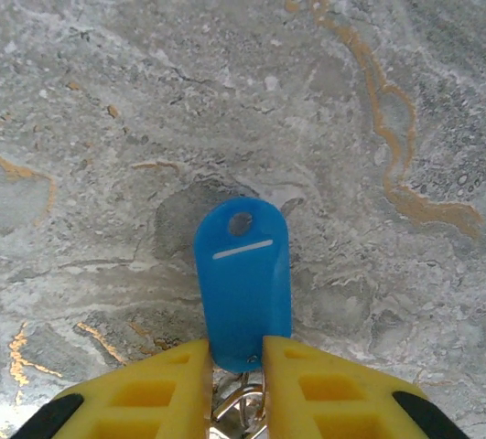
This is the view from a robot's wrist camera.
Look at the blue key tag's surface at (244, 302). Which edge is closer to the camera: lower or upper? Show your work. Normal (right, down, forward): x=0.10, y=0.31, z=-0.95
Result: the upper edge
